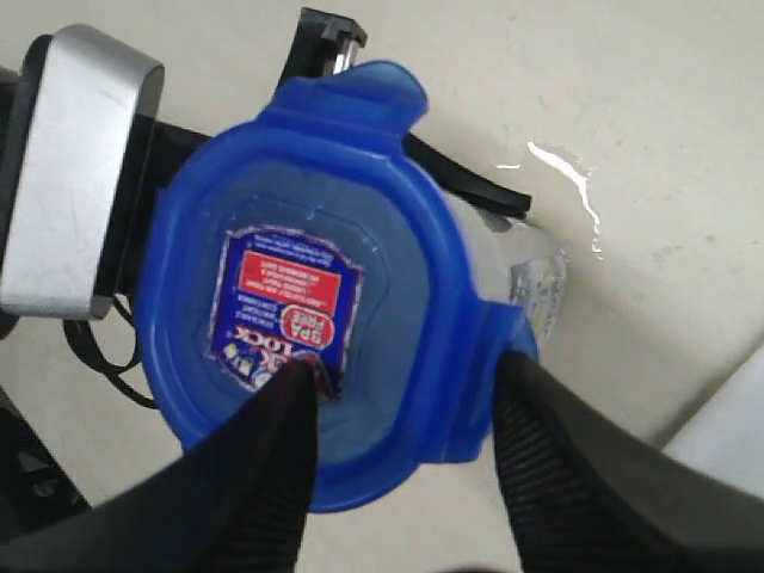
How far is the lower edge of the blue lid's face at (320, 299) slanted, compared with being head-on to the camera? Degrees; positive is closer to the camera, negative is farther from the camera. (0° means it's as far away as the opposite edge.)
-7
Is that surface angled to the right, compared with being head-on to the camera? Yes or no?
no
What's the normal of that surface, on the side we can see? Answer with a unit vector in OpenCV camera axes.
[-0.41, 0.09, -0.91]
